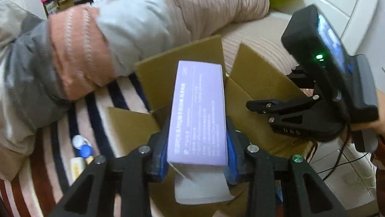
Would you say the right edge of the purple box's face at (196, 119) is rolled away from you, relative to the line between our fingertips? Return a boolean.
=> true
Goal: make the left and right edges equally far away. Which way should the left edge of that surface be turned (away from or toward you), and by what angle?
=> turn it away from me by 10 degrees
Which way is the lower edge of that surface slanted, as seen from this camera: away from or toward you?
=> toward me
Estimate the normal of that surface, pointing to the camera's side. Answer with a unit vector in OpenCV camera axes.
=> [0.13, -0.44, -0.89]
